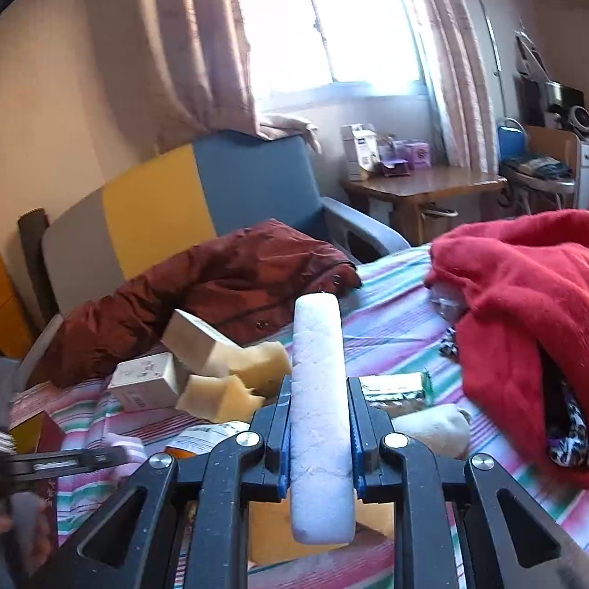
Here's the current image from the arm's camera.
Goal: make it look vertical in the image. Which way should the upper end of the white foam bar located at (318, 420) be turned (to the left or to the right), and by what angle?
turn it 1° to the right
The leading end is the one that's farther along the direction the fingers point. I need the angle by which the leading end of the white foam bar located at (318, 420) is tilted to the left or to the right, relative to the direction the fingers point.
1° to the left
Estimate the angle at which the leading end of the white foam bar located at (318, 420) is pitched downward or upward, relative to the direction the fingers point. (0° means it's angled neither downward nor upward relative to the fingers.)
33° upward
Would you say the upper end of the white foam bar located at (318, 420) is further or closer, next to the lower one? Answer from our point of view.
further
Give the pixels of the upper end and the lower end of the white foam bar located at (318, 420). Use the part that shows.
(316, 293) and (320, 544)
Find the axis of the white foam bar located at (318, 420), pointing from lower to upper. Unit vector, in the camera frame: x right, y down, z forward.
x=0.05, y=-0.71, z=0.71
